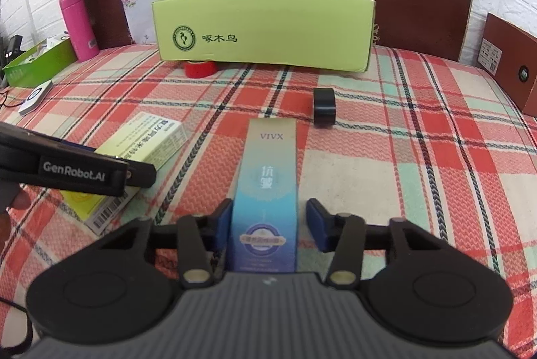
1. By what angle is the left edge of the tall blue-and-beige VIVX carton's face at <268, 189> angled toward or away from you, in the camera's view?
away from me by 2°
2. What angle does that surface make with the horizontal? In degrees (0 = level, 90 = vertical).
1°
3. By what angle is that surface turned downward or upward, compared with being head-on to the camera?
upward by 35°
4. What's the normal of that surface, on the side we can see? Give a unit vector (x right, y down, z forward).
(-0.03, -0.60, -0.80)
